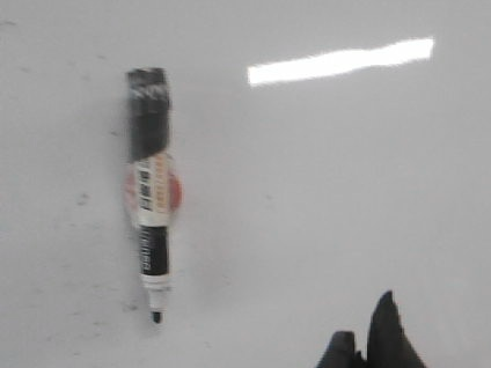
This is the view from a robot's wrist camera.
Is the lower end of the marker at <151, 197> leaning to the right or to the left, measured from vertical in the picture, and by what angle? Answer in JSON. {"direction": "right", "degrees": 2}
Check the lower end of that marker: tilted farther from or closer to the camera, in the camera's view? Farther.
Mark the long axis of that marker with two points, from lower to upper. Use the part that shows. <155, 322> and <147, 67>
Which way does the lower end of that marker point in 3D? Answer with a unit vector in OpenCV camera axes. (-0.02, 0.98, 0.17)
